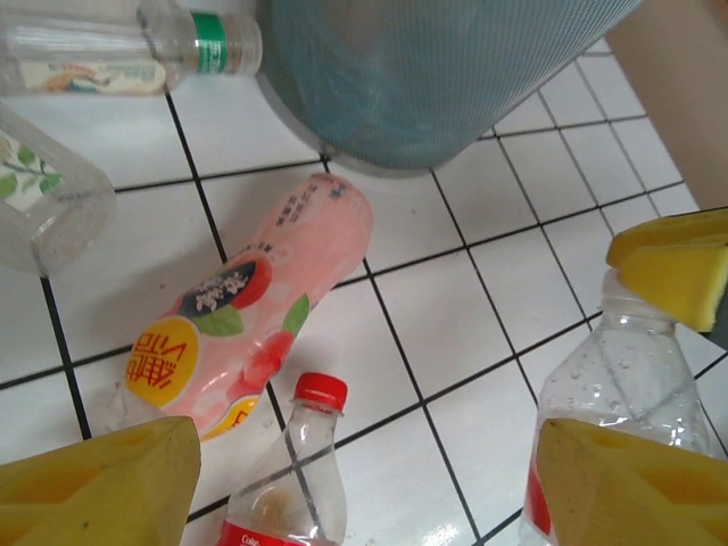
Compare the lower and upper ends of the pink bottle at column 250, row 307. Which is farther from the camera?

The upper end.

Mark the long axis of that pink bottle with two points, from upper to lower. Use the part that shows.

column 354, row 186 and column 131, row 447

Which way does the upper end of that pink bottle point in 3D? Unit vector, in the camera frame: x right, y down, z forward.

x=0.51, y=-0.70, z=0.50

